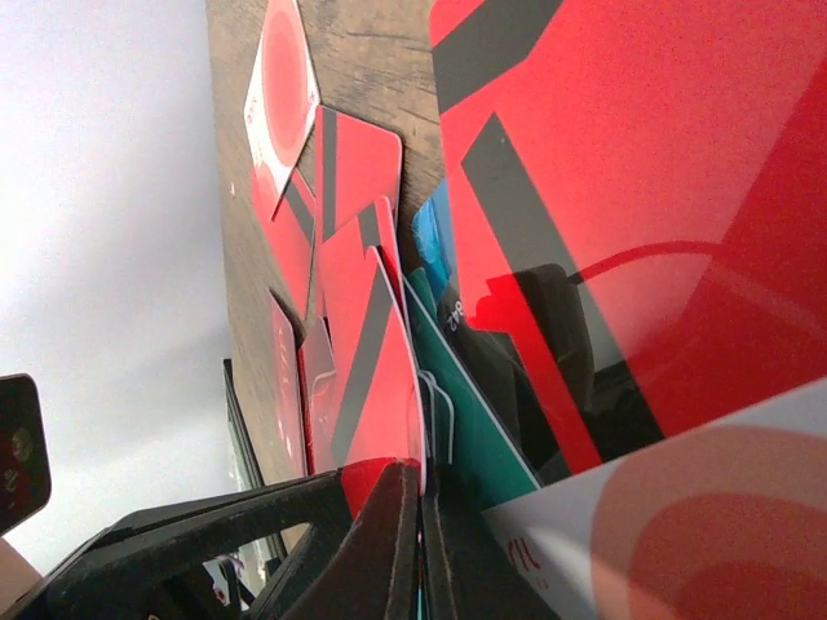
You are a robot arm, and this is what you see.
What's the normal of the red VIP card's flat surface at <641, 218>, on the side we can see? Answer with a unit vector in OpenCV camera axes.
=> (-0.87, 0.16, -0.46)
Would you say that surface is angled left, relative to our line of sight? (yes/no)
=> Yes.
